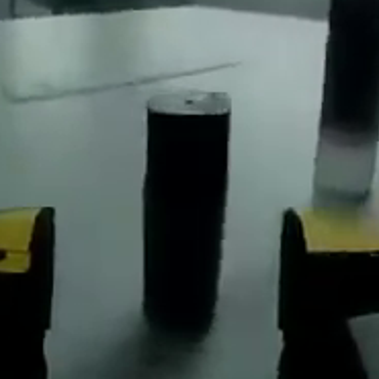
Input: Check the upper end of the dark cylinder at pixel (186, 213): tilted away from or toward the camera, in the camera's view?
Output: Toward the camera
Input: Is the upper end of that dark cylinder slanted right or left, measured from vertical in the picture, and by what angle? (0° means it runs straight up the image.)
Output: 4 degrees right
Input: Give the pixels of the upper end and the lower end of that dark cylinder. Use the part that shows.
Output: (192, 92) and (177, 332)
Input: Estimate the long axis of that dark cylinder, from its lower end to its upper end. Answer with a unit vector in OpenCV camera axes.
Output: [0.05, -0.86, -0.50]
